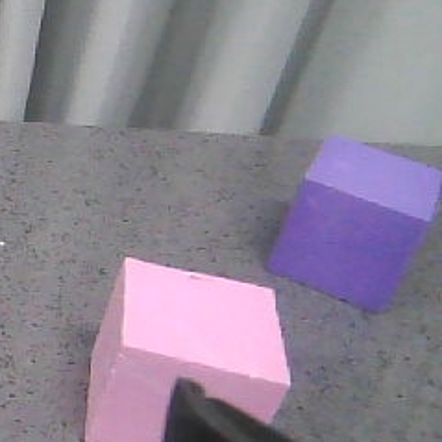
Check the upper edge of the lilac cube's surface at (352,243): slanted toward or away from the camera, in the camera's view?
toward the camera
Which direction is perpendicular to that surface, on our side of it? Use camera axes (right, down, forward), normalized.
[-0.28, 0.44, -0.85]
